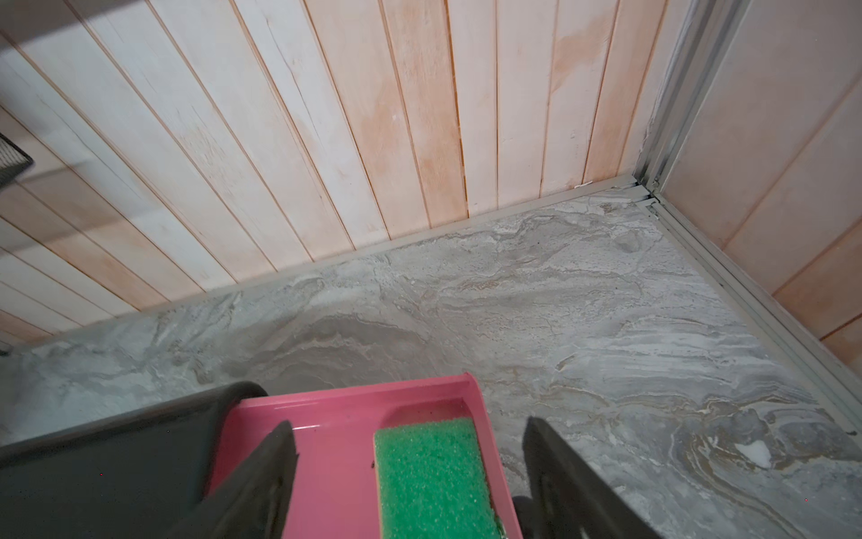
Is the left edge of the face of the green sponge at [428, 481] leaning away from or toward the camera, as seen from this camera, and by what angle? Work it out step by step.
Normal (right, down, forward): [-0.03, -0.68, -0.74]
Result: 2 degrees away

